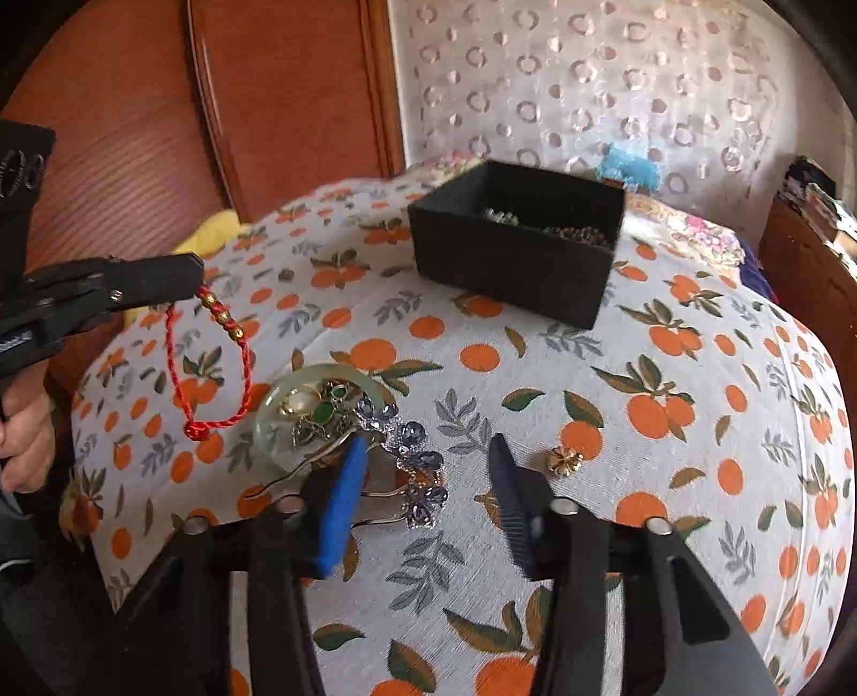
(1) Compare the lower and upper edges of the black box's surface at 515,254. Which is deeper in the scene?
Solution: lower
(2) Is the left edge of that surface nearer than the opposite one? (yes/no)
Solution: no
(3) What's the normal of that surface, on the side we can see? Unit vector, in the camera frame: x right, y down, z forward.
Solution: (-0.53, 0.66, -0.53)
